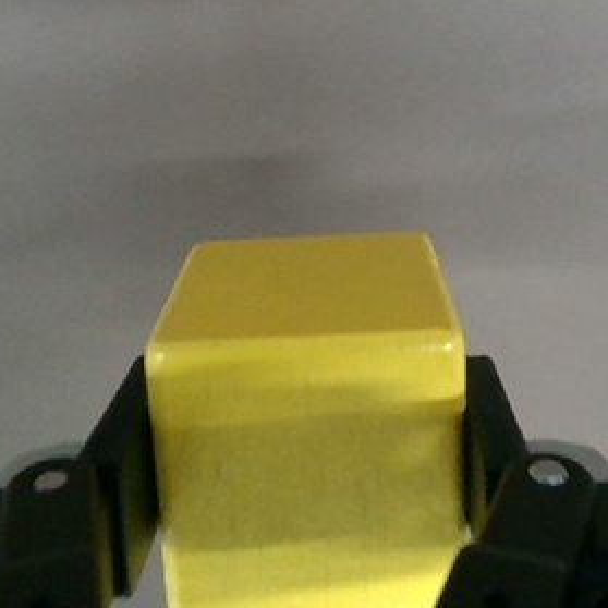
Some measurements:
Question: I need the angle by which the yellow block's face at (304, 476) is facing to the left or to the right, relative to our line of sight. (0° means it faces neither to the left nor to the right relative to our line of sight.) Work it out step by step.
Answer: Normal (right, down, forward): [-0.01, 0.38, -0.93]
Result: 1 degree left

